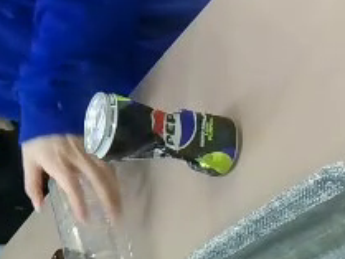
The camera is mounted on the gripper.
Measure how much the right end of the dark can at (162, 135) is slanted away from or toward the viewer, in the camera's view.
away by 25 deg
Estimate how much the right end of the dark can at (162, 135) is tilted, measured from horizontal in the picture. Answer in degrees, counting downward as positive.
11
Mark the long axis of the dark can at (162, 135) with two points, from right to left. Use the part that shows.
(239, 150) and (85, 121)
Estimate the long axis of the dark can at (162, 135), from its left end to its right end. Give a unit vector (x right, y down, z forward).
[0.88, 0.17, 0.44]
